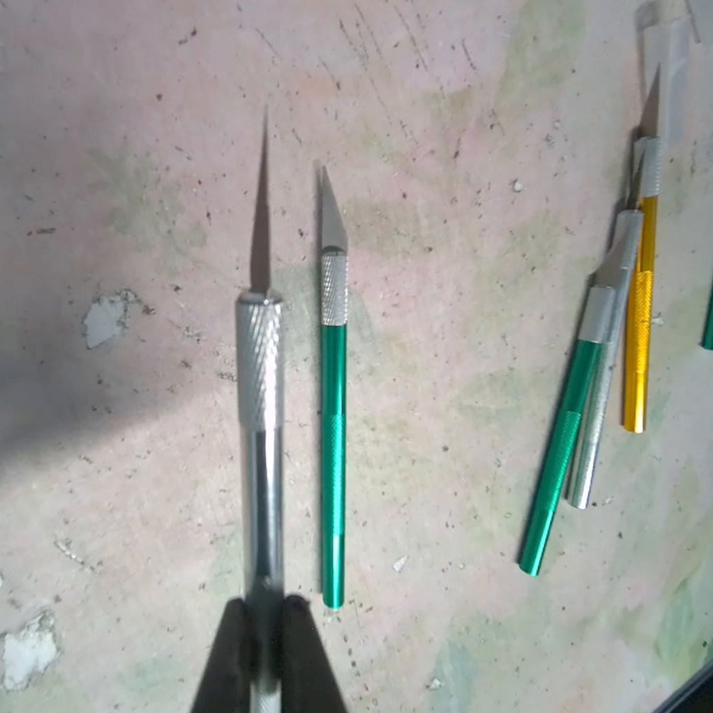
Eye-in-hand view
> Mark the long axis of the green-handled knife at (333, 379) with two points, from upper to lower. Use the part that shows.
(333, 167) and (333, 608)
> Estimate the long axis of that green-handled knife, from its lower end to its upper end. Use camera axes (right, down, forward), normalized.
[0.01, -0.97, -0.24]
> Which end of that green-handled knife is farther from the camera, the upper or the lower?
the lower end
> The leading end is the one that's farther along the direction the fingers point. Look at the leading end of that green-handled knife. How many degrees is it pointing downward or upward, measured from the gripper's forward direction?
75° upward
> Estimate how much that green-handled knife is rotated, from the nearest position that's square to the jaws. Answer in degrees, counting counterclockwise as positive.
2
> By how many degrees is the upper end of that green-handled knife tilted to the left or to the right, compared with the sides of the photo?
0°
